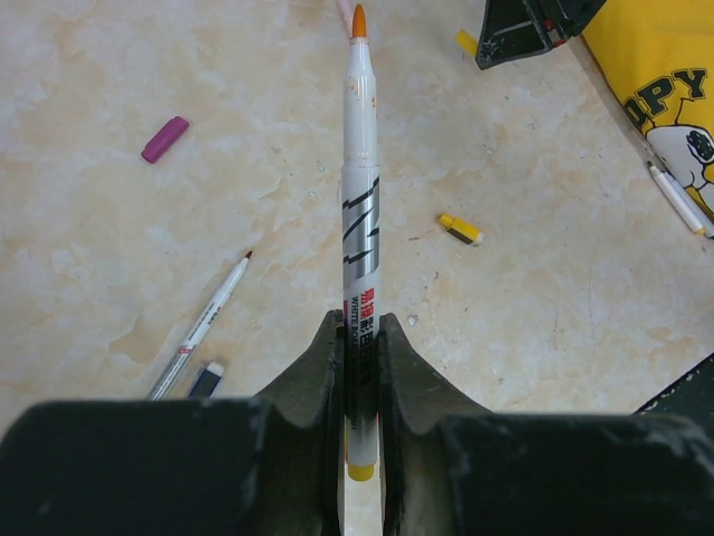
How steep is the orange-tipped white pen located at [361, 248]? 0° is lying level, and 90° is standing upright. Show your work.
Ends: lower [363, 480]; upper [359, 5]
Axis, upper to lower (right, down, forward): (0.01, 0.96, 0.26)
Up: (0.20, -0.19, -0.96)
Result: 26°.
